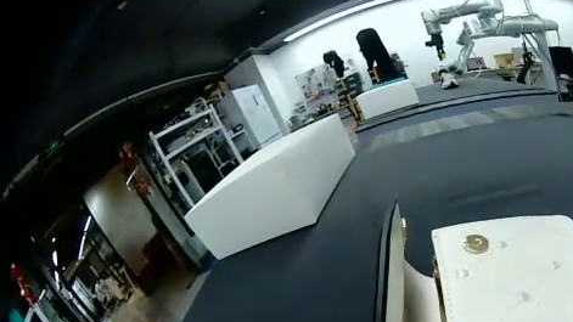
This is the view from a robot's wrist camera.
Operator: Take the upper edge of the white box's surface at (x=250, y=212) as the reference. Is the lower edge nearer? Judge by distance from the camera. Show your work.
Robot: Normal (right, down, forward): [-0.40, 0.32, -0.86]
Result: no
